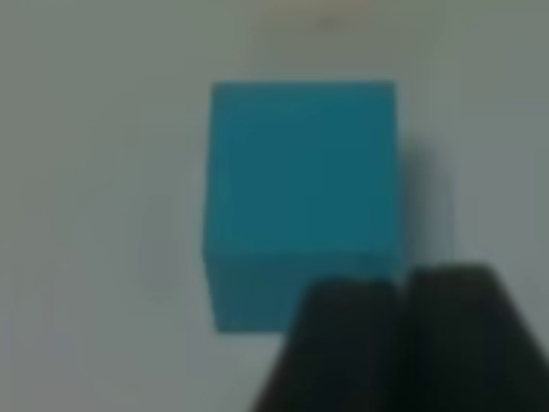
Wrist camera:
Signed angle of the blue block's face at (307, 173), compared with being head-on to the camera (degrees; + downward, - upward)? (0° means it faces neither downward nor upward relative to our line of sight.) -28
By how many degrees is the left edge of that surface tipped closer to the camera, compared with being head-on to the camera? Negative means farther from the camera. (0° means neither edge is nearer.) -2
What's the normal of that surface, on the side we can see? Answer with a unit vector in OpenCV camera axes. (-0.05, -0.45, -0.89)
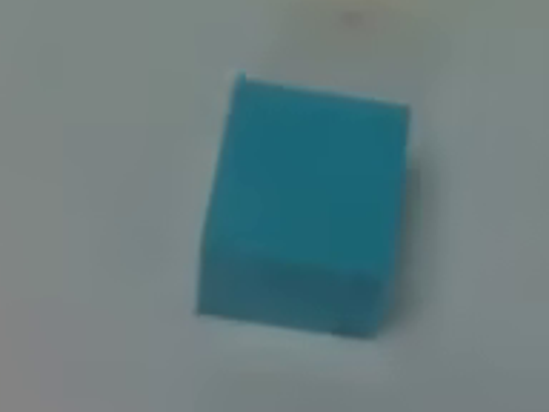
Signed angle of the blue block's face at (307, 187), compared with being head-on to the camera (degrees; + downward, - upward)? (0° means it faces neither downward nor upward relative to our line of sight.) -21
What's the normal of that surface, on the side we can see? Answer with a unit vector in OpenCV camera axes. (0.04, -0.35, -0.94)
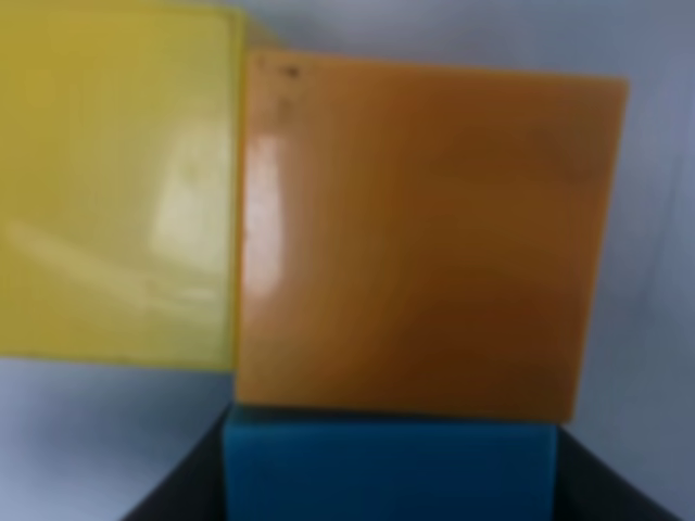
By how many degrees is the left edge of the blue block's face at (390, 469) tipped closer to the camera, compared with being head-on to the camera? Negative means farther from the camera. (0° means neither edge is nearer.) 4
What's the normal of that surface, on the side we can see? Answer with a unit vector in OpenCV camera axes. (0.00, 0.25, -0.97)
